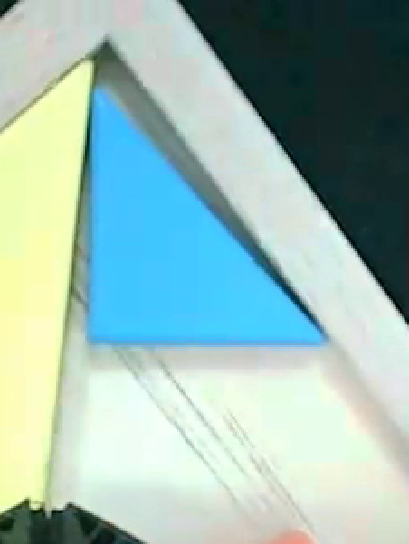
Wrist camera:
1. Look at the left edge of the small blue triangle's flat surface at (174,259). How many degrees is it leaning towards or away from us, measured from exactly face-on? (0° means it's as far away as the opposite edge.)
6° towards us
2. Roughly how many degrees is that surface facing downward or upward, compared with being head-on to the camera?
0°
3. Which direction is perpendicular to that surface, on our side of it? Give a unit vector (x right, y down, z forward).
x=0.14, y=0.01, z=-0.99
